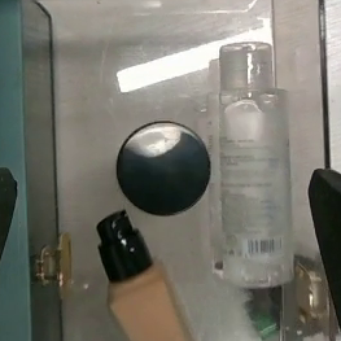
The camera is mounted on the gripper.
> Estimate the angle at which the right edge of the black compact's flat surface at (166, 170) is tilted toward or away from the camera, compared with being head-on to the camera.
away by 1 degree
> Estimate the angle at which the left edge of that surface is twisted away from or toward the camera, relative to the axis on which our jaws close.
toward by 4 degrees
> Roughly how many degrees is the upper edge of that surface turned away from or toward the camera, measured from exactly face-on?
toward by 4 degrees
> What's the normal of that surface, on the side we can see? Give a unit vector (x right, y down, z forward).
(0.03, 0.07, -1.00)
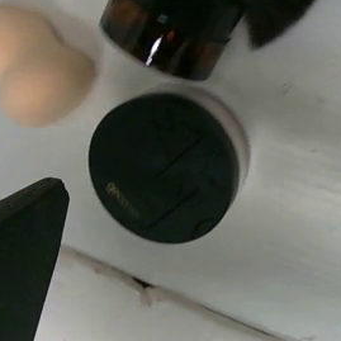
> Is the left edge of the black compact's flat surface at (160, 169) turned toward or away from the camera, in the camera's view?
away
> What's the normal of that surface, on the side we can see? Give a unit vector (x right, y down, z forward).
(-0.37, 0.34, -0.86)
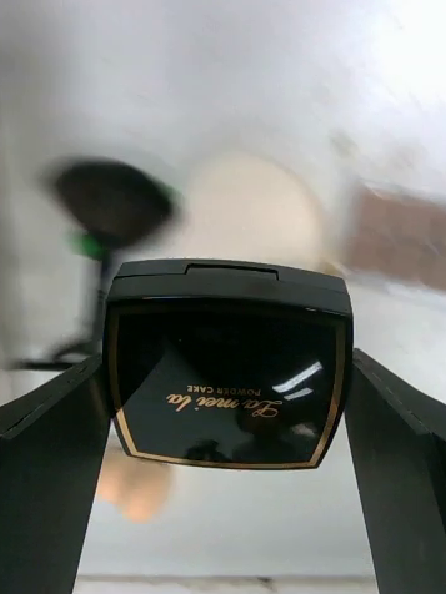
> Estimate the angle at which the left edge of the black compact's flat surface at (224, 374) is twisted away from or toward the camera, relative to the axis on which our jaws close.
away by 4 degrees
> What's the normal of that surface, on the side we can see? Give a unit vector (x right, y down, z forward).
(-0.11, 0.39, -0.91)
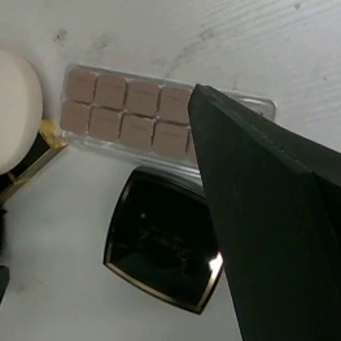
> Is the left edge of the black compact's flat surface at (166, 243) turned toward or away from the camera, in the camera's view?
away
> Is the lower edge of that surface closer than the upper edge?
no
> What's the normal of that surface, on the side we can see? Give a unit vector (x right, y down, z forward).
(-0.25, 0.13, -0.96)
